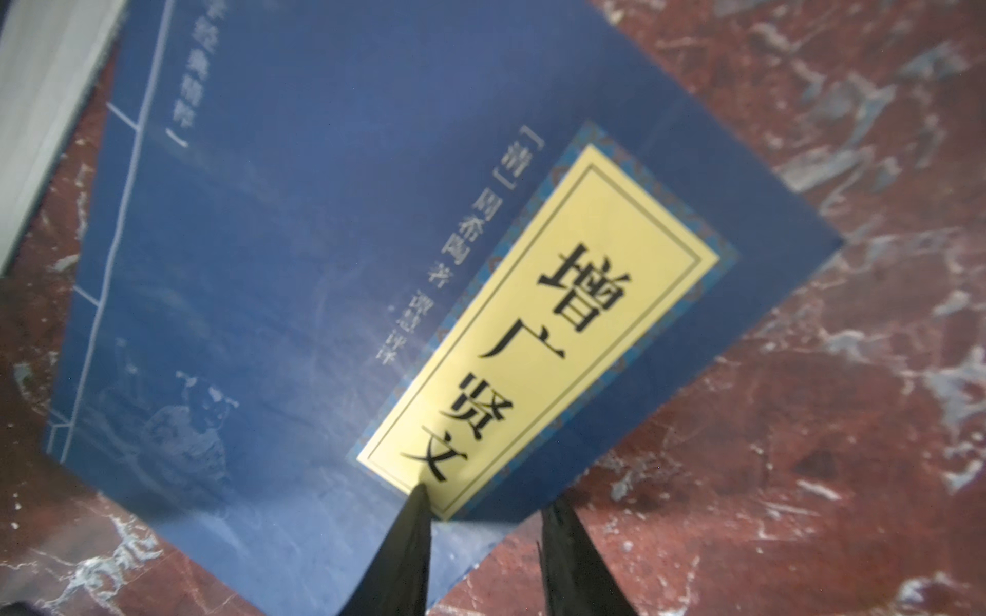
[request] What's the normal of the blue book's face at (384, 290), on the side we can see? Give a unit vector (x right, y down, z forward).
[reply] [-0.15, 0.34, -0.93]
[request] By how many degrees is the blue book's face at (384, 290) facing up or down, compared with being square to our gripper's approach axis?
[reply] up by 7°
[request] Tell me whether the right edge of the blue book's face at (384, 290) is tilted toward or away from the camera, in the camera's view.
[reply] toward the camera
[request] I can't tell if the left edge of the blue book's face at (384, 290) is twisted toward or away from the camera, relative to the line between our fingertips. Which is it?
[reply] away from the camera
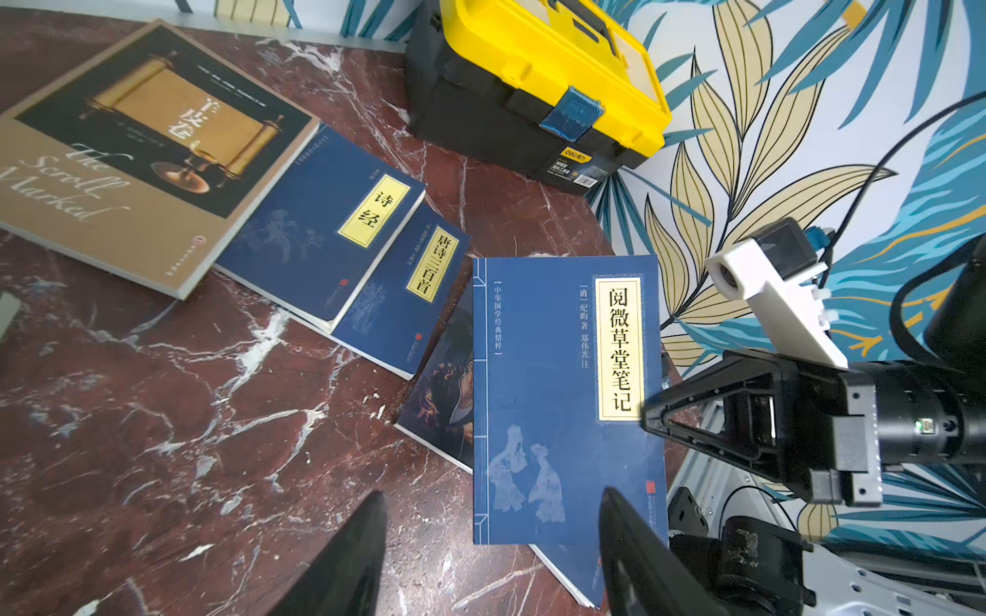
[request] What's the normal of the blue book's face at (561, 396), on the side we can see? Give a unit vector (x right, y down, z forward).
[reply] [-0.03, -0.07, -1.00]
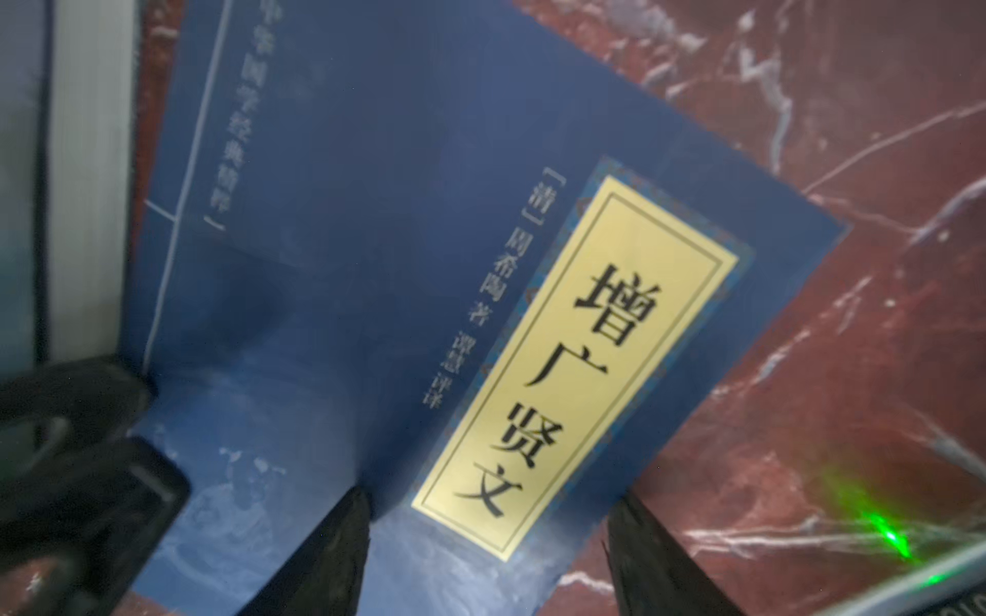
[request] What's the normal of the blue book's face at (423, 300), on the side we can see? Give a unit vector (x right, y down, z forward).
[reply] [-0.06, 0.28, -0.96]
